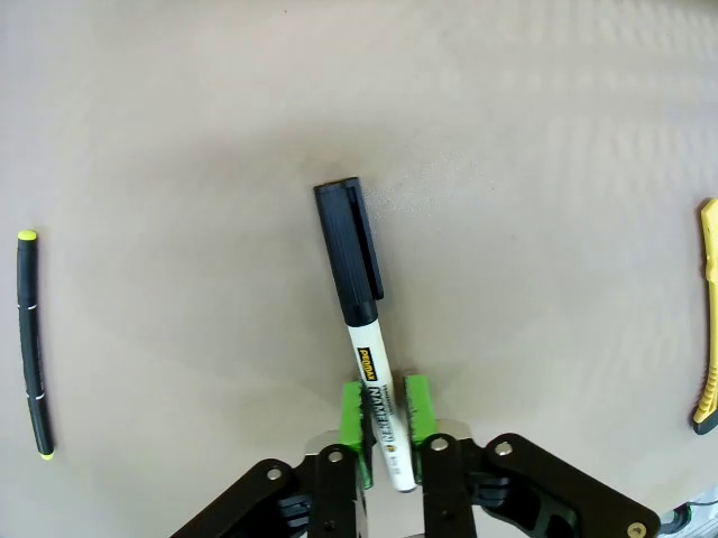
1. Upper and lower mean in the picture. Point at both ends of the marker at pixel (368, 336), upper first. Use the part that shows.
(334, 181) and (403, 491)
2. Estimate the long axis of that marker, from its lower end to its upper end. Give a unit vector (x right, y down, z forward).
[-0.21, -0.96, -0.17]
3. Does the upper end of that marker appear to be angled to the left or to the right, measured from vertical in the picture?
To the left.
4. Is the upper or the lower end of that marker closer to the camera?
The upper end.
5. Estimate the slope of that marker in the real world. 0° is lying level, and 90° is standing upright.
5 degrees.
